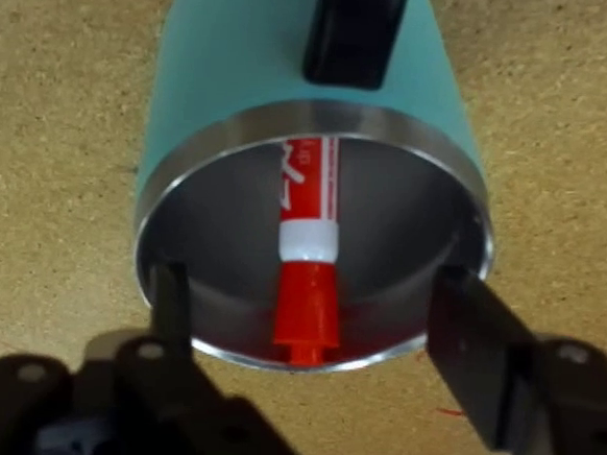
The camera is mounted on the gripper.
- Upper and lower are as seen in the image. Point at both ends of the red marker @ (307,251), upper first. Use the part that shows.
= (309,138) and (305,366)
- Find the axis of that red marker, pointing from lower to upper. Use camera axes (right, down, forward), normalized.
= (0.02, -0.99, 0.14)
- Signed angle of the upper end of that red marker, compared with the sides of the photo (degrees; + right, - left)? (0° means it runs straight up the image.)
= 1
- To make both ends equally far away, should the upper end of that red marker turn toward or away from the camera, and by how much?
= Turn it 7 degrees toward the camera
